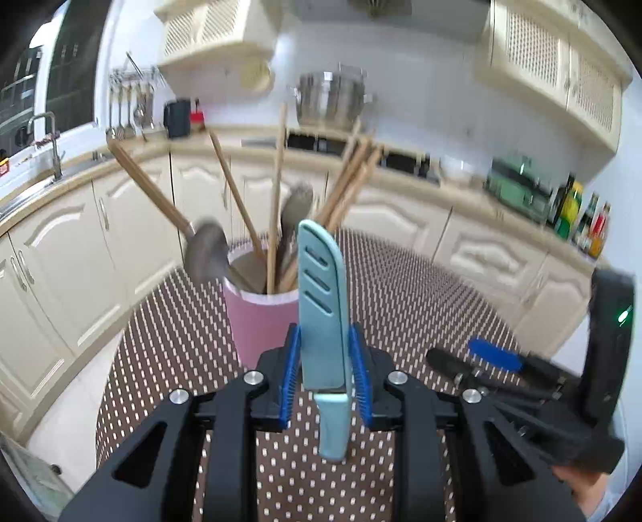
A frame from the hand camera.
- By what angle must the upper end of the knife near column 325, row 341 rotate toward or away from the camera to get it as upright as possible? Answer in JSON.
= {"turn": "toward", "degrees": 23}
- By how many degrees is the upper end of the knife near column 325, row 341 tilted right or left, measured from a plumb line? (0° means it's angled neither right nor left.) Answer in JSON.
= {"direction": "left", "degrees": 20}
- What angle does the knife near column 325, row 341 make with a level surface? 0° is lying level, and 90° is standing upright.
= 61 degrees
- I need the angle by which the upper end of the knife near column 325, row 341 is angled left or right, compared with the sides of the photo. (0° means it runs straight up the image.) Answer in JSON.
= {"direction": "left", "degrees": 5}
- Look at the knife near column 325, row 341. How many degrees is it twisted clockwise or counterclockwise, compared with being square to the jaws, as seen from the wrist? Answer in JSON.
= {"direction": "counterclockwise", "degrees": 5}
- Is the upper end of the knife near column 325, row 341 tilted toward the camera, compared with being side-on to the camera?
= yes
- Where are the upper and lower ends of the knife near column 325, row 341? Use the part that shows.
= column 314, row 218 and column 337, row 461
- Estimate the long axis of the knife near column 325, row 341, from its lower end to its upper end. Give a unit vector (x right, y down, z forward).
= [-0.09, -0.99, -0.14]
